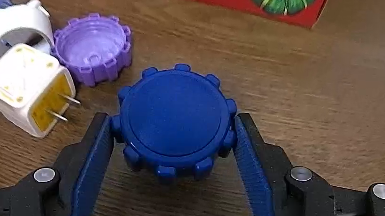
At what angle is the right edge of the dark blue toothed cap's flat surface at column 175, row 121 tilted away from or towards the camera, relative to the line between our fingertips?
Away from the camera by 1 degree
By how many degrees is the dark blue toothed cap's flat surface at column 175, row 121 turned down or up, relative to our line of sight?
Up by 24 degrees
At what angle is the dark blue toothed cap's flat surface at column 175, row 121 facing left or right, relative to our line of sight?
Right by 2 degrees
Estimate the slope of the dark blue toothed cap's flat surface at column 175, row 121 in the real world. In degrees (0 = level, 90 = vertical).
6 degrees
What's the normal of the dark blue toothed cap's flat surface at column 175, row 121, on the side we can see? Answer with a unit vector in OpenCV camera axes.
(0.07, -0.46, -0.89)
